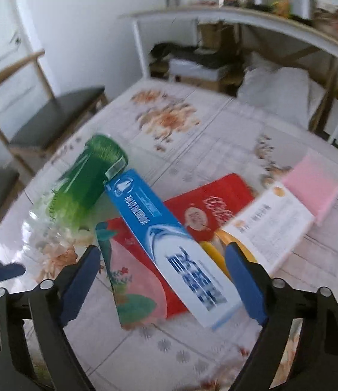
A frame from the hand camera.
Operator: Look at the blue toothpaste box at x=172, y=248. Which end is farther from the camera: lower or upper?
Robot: The upper end
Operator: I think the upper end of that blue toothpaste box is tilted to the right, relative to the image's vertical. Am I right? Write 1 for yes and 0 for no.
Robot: 0
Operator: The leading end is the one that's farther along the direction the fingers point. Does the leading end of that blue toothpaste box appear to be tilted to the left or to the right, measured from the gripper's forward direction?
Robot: To the left
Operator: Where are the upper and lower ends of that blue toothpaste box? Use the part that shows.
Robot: x=117, y=175 and x=229, y=317
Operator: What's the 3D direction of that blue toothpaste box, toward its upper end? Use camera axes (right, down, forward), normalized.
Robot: (-0.58, -0.64, 0.50)
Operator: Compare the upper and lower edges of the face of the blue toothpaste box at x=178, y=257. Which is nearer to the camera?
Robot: The lower edge
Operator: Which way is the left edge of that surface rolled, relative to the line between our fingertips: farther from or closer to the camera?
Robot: Farther from the camera
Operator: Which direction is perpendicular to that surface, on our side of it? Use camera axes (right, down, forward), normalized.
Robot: (-0.10, -0.55, -0.83)
